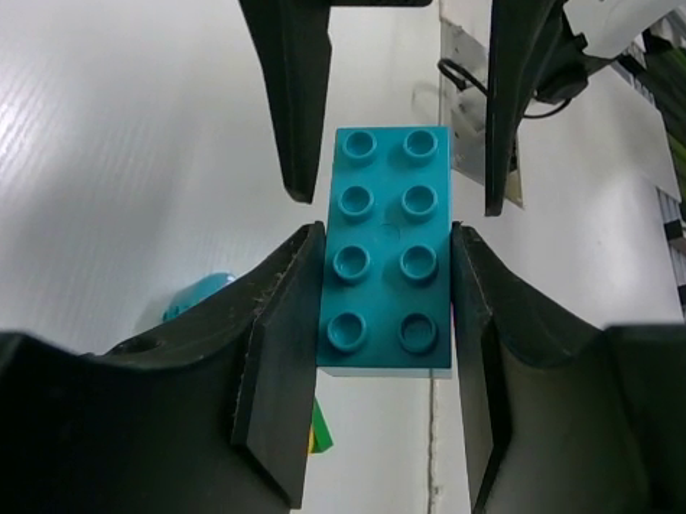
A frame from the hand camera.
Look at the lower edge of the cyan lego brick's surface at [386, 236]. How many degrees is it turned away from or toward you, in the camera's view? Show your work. Normal (right, down, forward): [-0.13, -0.37, -0.92]
Result: toward by 24°
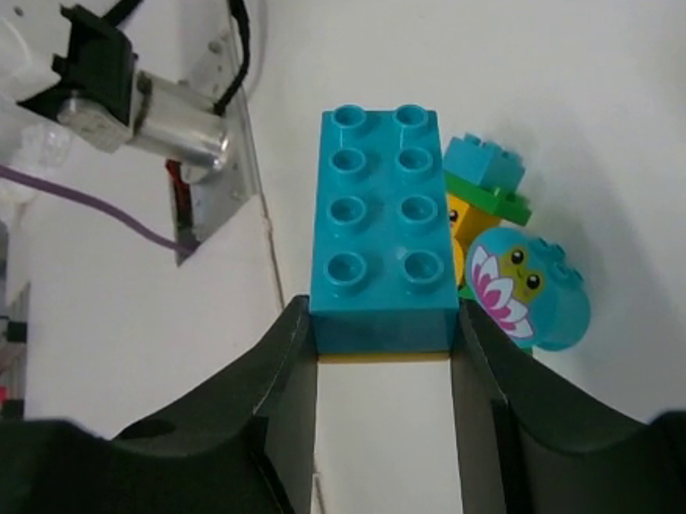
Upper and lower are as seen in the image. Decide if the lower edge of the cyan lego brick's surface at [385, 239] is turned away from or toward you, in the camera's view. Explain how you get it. Normal (right, down, forward): [-0.10, -0.58, -0.81]
Result: toward
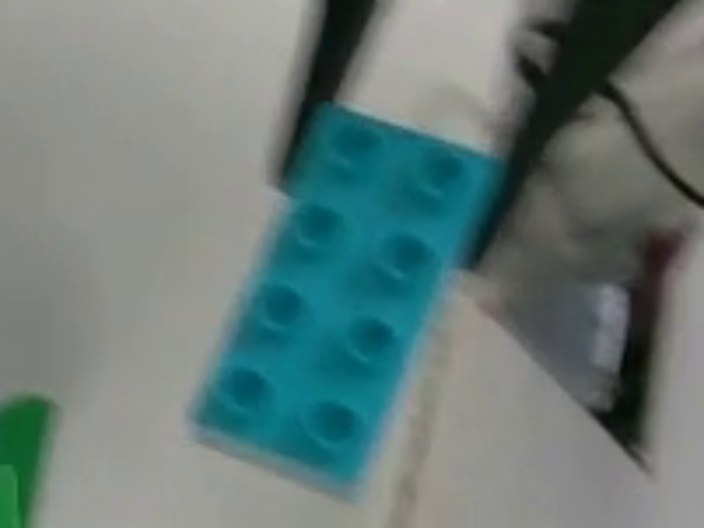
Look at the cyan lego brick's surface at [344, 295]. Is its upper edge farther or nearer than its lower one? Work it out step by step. Normal (right, down, forward): [0.14, -0.32, -0.94]
Result: farther
